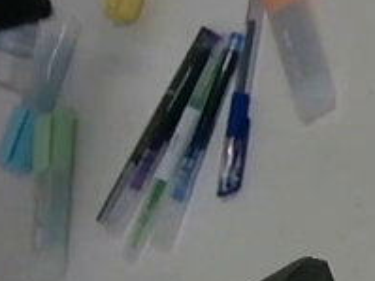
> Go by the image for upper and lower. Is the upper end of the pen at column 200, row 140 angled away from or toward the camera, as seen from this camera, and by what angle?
Away from the camera by 3 degrees.
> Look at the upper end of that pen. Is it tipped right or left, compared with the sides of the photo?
Right.
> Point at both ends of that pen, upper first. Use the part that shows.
column 241, row 34 and column 159, row 249
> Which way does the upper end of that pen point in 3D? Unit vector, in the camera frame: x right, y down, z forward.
x=0.34, y=-0.94, z=0.05
